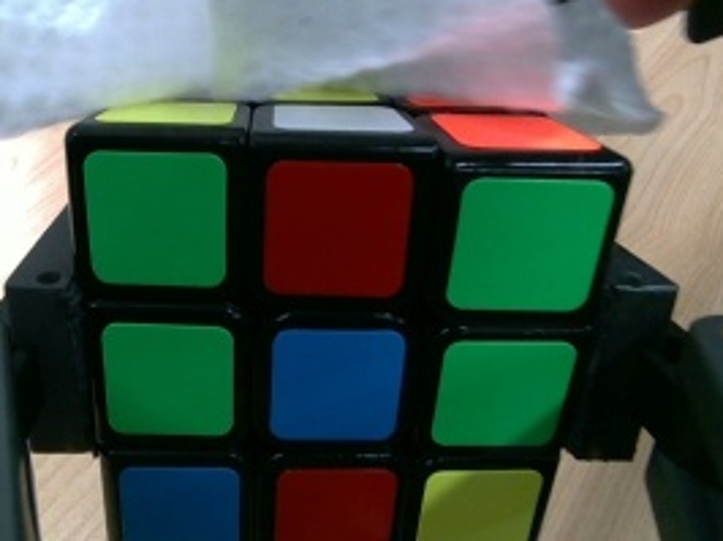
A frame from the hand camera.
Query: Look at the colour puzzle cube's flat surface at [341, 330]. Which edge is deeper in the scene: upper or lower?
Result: Lower.
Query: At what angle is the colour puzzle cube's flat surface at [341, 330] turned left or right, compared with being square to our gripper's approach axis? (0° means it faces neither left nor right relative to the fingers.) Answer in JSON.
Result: {"direction": "left", "degrees": 3}
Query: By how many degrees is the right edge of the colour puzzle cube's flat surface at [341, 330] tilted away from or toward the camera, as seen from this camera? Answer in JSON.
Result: {"direction": "away", "degrees": 6}
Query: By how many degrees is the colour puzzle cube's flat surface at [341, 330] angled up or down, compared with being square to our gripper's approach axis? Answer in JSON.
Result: {"direction": "down", "degrees": 1}
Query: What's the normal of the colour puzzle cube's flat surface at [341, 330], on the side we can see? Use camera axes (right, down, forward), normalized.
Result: x=0.12, y=0.40, z=-0.91
